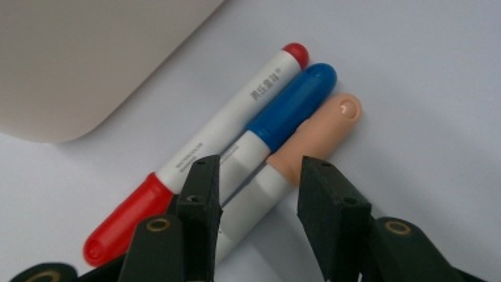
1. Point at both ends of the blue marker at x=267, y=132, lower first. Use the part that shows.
x=210, y=194 and x=330, y=65
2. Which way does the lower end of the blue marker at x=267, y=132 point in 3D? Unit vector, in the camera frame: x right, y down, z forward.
(-0.67, 0.72, -0.19)
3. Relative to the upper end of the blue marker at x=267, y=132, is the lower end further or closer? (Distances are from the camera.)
Closer.
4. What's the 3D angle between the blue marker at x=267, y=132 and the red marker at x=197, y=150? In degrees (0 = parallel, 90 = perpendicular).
3°.
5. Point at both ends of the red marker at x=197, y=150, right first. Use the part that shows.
x=304, y=48 and x=84, y=259
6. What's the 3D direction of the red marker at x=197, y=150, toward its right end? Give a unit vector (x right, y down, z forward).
(0.71, -0.69, 0.17)
